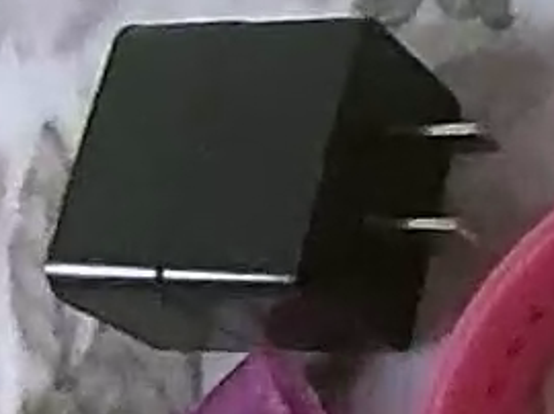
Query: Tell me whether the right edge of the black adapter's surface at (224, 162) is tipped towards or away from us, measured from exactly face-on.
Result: towards us
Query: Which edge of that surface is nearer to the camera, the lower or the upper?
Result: the lower edge
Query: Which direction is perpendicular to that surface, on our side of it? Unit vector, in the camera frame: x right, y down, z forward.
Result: (-0.60, -0.36, -0.72)
